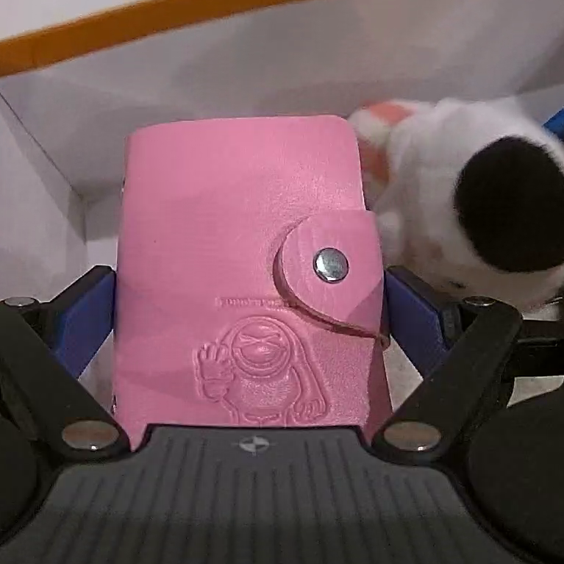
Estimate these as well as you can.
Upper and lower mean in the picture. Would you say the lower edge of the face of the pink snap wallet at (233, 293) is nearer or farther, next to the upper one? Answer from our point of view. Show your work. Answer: Normal (right, down, forward): (-0.02, -0.29, -0.96)
Result: nearer
